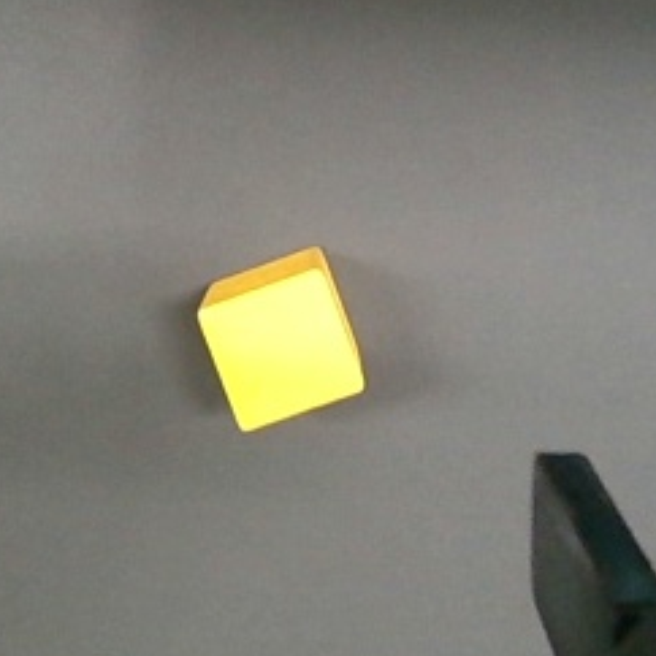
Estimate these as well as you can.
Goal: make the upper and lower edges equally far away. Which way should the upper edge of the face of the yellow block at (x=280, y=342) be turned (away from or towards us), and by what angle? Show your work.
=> Normal (right, down, forward): (0.03, 0.24, -0.97)
Result: turn it 15 deg away from us
